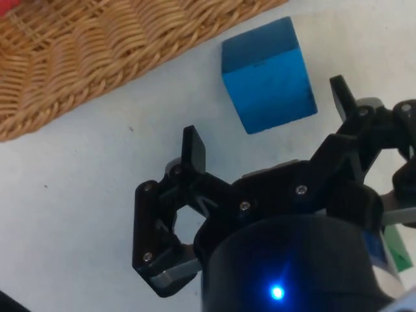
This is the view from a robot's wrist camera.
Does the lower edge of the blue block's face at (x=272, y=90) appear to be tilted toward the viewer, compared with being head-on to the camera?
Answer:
no
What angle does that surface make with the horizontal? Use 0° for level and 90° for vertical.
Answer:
1 deg
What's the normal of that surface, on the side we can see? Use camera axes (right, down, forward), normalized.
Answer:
(-0.05, 0.62, -0.78)
